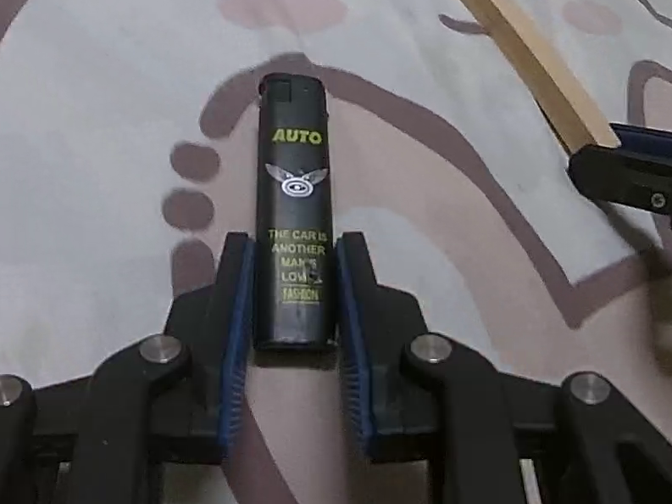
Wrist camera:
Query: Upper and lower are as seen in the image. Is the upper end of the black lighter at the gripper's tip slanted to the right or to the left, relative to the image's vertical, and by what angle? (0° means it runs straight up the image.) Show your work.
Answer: Ends: upper <291, 74>; lower <296, 351>
Result: 1° to the left
